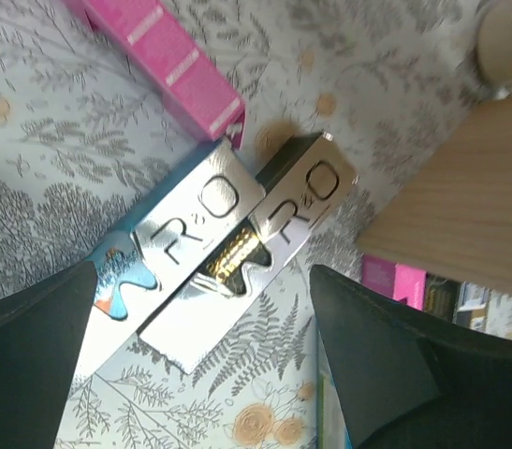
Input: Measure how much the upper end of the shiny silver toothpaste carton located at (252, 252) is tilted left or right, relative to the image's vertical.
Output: 38 degrees right
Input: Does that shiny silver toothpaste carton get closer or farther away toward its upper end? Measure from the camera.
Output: Farther away
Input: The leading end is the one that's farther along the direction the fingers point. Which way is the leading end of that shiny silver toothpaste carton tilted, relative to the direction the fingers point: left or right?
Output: Right
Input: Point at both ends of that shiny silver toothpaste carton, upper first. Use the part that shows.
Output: (338, 141) and (168, 361)
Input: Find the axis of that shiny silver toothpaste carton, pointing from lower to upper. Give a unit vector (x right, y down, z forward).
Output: (0.60, -0.77, 0.21)
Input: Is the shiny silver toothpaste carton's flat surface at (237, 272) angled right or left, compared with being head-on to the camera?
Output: Right
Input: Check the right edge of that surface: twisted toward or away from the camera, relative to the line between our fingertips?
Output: Away
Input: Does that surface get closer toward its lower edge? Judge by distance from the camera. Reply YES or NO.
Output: NO
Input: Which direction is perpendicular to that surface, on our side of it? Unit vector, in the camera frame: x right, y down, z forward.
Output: (0.44, 0.12, -0.89)
